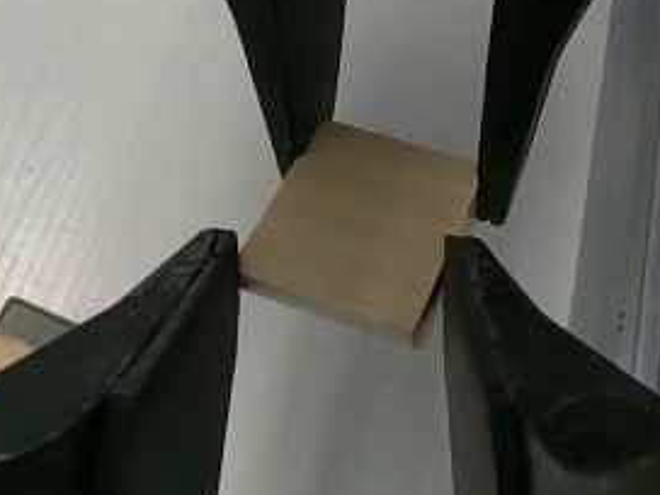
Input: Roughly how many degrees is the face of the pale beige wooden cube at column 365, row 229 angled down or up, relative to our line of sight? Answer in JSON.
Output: {"direction": "up", "degrees": 32}
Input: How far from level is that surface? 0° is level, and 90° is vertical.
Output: 21 degrees
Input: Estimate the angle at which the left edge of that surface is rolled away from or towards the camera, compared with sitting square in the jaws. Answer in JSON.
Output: {"direction": "away", "degrees": 1}
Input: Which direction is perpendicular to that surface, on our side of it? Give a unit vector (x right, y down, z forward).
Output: [-0.07, -0.51, -0.86]
